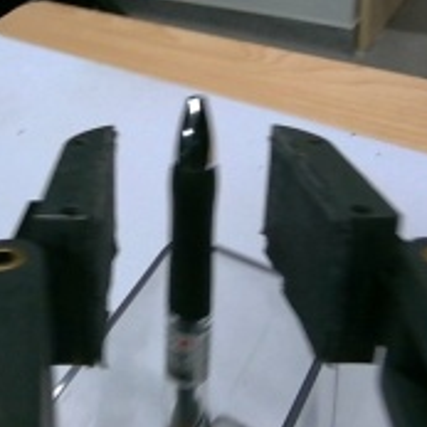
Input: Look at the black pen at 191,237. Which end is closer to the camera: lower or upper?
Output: Upper.
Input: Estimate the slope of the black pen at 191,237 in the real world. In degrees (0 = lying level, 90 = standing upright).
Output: 63°.
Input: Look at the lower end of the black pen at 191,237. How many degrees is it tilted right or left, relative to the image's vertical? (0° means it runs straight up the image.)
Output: Left by 1°.
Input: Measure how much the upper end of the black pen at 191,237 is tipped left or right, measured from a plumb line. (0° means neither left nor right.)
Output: Right by 13°.
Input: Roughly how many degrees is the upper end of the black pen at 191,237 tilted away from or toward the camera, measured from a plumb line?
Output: Away by 25°.
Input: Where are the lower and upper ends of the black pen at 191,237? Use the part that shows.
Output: 188,391 and 193,97
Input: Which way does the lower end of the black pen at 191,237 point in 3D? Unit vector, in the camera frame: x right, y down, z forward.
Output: x=-0.03, y=0.93, z=0.36
